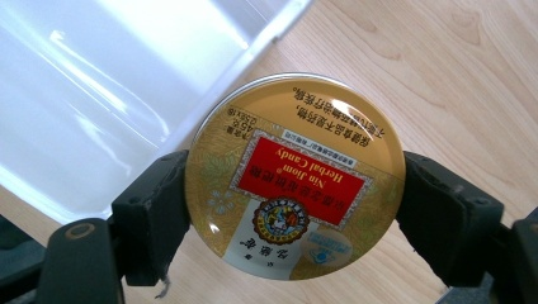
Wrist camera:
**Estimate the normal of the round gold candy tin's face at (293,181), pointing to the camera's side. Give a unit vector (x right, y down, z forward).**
[0.04, 0.24, -0.97]

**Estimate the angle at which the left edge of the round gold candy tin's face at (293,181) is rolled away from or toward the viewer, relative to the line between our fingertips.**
Toward by 2 deg

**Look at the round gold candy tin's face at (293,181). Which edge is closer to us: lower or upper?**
Upper

